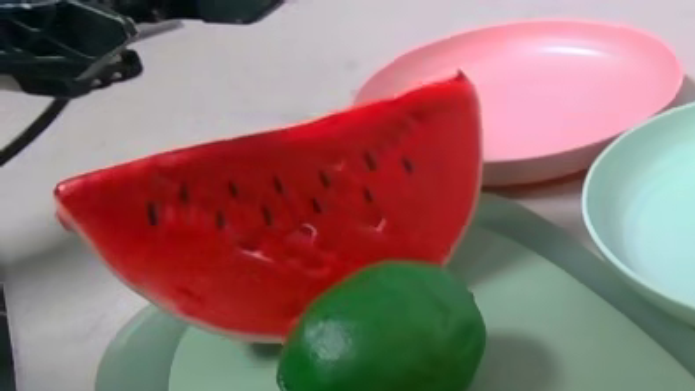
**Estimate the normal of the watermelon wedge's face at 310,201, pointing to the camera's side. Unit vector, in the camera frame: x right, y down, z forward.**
[0.17, -0.05, -0.98]

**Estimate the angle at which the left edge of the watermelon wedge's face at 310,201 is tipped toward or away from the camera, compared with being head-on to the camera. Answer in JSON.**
{"direction": "toward", "degrees": 7}

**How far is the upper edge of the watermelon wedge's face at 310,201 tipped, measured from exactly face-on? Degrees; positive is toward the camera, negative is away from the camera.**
-3

